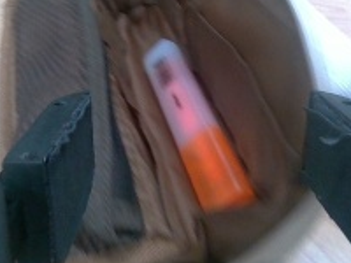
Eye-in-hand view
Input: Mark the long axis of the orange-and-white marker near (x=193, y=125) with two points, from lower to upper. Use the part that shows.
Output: (x=233, y=211) and (x=154, y=43)
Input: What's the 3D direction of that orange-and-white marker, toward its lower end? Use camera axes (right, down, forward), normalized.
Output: (0.31, 0.74, -0.59)
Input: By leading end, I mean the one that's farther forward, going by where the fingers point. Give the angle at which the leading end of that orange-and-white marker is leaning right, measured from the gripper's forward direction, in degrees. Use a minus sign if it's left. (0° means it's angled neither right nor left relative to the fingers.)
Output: -19
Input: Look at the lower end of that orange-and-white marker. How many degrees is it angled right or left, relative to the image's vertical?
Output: 25 degrees right
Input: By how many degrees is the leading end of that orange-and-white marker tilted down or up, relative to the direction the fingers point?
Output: 28 degrees up
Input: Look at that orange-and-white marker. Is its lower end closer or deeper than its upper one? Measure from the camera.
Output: Closer
